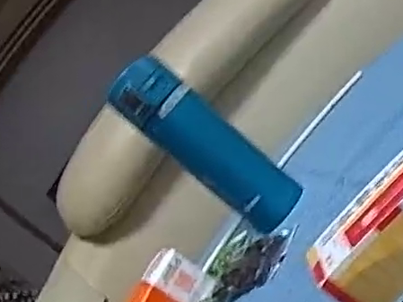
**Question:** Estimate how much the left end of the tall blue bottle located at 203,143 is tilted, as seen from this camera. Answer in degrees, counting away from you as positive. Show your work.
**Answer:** Ends: left 123,70; right 286,216
Axis, right to left (right, down, forward): [-0.75, -0.65, -0.11]
Result: -6

